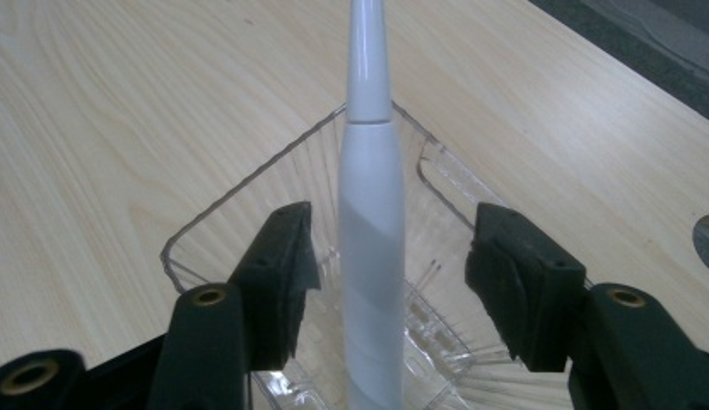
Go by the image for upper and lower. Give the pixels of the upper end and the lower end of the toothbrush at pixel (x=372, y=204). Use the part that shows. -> (x=365, y=0) and (x=378, y=409)
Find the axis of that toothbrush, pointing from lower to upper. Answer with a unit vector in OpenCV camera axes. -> (-0.04, -0.96, -0.28)
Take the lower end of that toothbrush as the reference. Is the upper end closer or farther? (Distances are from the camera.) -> closer
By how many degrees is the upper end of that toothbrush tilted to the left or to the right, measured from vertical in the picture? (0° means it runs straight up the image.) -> 2° to the left
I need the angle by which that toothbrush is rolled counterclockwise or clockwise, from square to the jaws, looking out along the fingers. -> 3° counterclockwise
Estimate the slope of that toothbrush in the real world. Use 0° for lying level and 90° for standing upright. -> 40°
